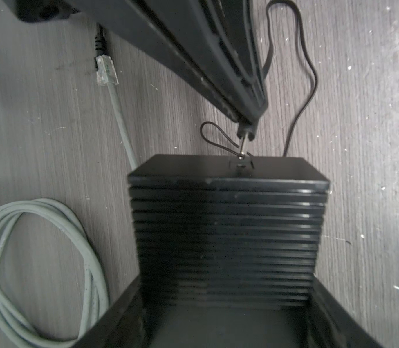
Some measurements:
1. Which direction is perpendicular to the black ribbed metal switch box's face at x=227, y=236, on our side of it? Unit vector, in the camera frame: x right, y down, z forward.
x=-0.15, y=0.32, z=-0.94
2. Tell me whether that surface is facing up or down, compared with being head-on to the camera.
down
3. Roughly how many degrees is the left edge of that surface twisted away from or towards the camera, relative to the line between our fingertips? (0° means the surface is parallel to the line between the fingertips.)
3° away from the camera
